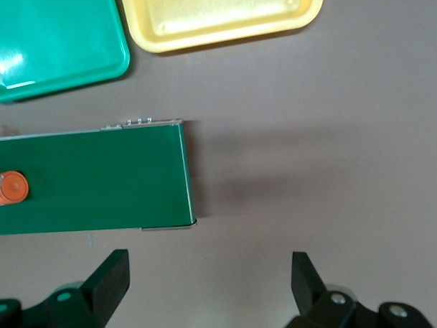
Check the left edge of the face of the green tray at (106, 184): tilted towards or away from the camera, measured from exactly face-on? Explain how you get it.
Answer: Normal (right, down, forward): [-0.09, 0.29, -0.95]
Result: Away.
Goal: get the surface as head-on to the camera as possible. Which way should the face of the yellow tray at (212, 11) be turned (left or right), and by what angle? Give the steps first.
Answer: Normal (right, down, forward): [-0.11, 0.29, -0.95]
Result: Turn it right by 7 degrees.
